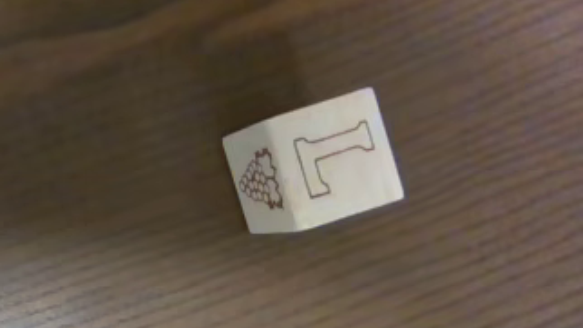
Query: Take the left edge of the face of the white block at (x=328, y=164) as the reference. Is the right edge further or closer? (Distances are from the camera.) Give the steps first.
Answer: Normal (right, down, forward): [0.46, -0.13, -0.88]
Result: Further.
